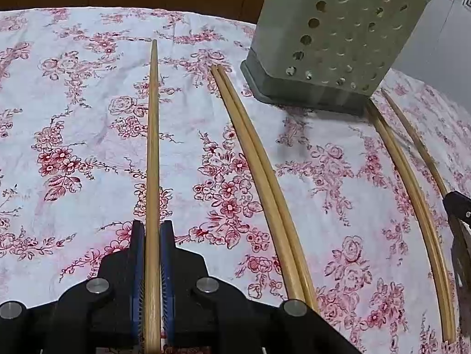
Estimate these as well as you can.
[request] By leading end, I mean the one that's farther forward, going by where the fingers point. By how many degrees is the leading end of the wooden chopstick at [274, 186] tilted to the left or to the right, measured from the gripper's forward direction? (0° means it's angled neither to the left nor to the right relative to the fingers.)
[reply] To the left by 8 deg
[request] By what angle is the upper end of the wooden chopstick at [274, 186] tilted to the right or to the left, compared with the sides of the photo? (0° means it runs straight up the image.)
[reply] To the left by 21 deg
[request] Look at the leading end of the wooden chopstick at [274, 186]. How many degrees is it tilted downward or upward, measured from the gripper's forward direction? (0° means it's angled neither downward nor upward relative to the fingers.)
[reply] Upward by 37 deg
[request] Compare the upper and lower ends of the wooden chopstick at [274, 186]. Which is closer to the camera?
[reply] The lower end
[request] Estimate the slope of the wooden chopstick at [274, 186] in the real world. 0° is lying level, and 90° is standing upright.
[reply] 0 deg
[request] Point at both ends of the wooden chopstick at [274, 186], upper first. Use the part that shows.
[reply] [218, 64] and [314, 313]
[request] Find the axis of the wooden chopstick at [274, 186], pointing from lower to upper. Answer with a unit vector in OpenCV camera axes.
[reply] [-0.28, -0.82, 0.50]
